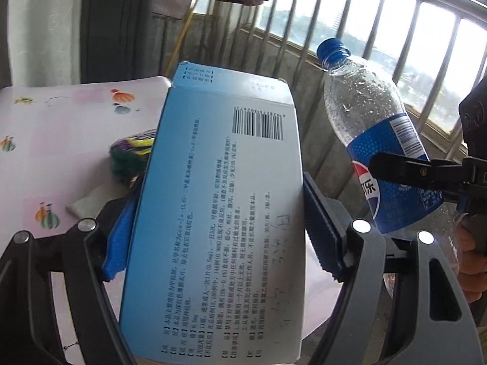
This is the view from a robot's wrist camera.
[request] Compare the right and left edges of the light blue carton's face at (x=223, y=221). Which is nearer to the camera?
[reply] left
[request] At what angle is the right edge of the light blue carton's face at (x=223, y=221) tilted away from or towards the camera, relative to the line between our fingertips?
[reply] 7° away
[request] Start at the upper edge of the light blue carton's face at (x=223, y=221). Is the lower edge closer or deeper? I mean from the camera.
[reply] closer
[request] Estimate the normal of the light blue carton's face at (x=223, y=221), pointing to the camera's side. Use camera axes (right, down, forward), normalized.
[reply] [0.21, -0.40, -0.89]
